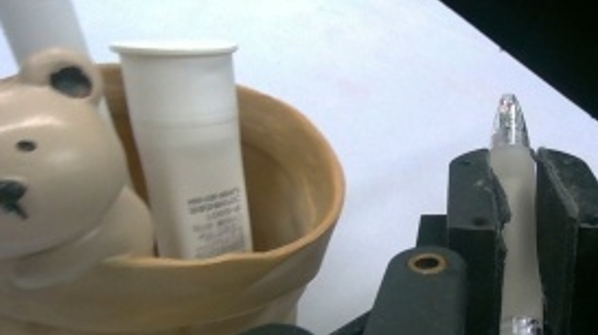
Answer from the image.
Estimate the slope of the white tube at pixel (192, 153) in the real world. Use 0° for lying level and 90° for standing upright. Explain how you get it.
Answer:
Ends: lower (212, 258); upper (171, 41)
Axis, upper to lower (right, down, forward): [0.10, 0.95, 0.29]
Up: [0.24, -0.73, -0.64]
Result: 59°
